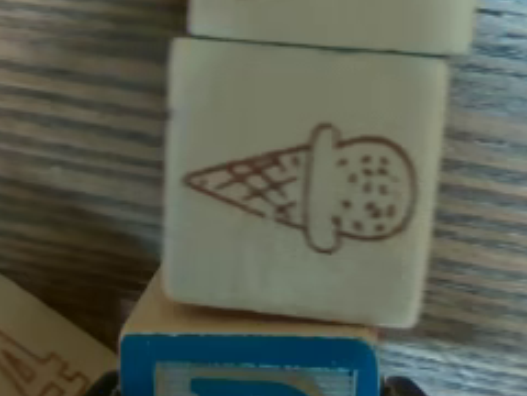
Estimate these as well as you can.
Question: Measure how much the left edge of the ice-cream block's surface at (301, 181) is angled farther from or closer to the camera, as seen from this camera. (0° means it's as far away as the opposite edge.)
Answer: 4° farther

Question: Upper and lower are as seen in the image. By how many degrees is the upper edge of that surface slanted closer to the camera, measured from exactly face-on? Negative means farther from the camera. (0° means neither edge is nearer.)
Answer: 14

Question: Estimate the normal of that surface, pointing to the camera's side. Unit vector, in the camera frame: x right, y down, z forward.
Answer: x=-0.12, y=0.26, z=-0.96

